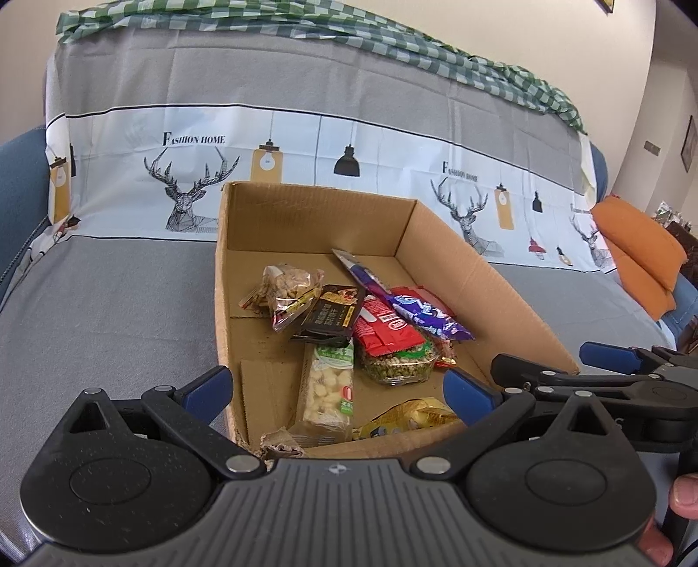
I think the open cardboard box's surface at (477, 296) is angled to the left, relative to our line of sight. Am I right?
yep
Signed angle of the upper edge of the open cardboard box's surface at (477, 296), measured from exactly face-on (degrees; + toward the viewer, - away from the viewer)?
0
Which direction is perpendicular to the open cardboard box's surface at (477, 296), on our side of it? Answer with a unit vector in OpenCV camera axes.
[-0.91, -0.02, -0.42]
